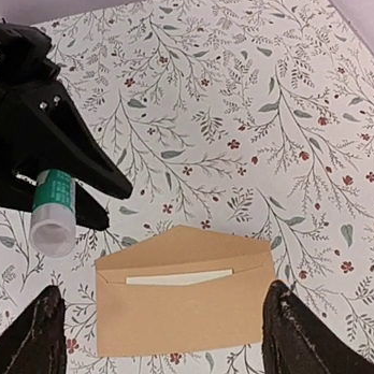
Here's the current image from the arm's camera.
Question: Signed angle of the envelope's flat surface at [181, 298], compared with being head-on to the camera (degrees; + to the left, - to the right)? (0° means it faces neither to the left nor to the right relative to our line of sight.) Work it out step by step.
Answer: Normal (right, down, forward): [-0.02, -0.44, -0.90]
Result: 2

